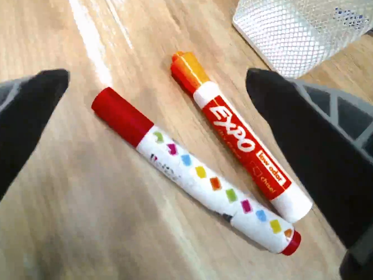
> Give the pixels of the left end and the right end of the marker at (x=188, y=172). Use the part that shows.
(x=98, y=94) and (x=296, y=248)
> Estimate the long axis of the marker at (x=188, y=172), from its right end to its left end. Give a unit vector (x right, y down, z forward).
[-0.80, -0.60, -0.03]
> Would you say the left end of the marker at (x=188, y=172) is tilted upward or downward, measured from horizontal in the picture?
up
